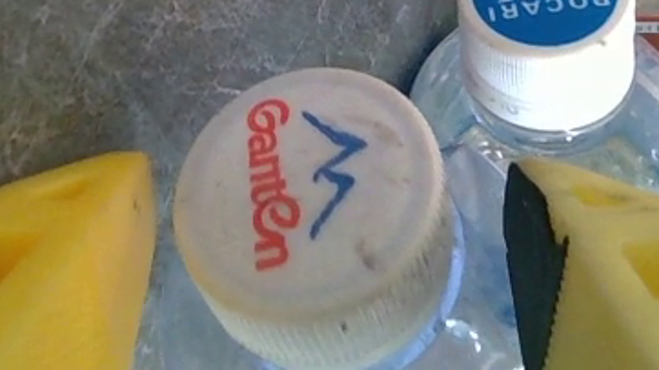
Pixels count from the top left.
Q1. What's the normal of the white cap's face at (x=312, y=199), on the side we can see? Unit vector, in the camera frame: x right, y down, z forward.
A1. [-0.17, -0.44, -0.88]

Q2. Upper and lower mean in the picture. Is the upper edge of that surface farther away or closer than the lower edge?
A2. Farther away

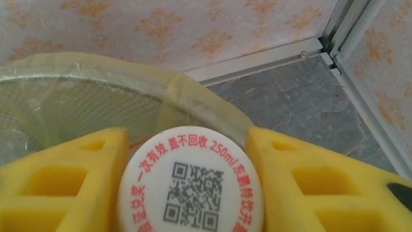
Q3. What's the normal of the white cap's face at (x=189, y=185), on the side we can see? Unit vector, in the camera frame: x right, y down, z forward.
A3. [0.11, -0.35, -0.93]

